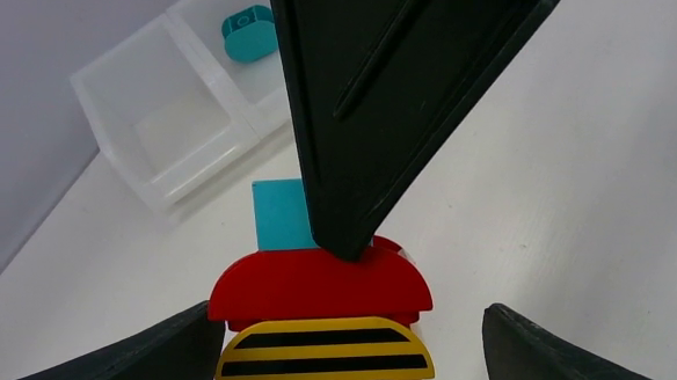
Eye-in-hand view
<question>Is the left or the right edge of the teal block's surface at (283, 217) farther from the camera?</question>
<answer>Left.</answer>
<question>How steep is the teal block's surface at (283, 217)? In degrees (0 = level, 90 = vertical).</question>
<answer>31°.</answer>
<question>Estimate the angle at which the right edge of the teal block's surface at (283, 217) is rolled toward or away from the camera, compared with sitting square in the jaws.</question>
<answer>2° toward.</answer>
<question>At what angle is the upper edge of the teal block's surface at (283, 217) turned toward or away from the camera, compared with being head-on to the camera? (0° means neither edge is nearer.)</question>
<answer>1° away.</answer>
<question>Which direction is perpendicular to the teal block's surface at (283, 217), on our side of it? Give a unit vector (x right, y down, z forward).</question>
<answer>[-0.11, -0.08, -0.99]</answer>
